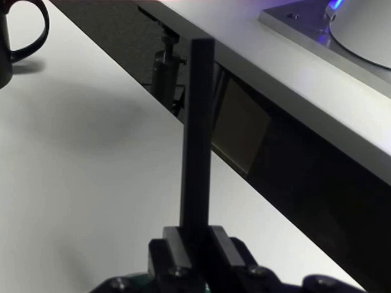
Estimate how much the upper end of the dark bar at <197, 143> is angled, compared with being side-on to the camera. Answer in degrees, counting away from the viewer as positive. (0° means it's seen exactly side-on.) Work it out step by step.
Ends: upper <200, 38>; lower <195, 239>
Axis, lower to upper (right, down, forward): (0.01, -1.00, 0.10)
Result: 6

